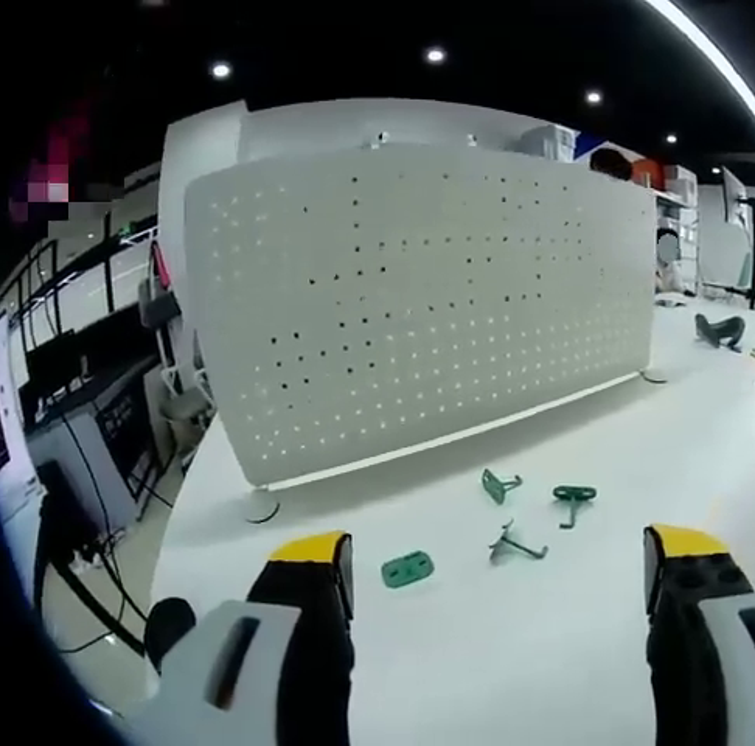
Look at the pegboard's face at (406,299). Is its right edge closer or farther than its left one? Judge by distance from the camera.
farther
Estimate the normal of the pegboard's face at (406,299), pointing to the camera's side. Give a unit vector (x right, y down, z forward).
x=0.20, y=0.29, z=-0.94
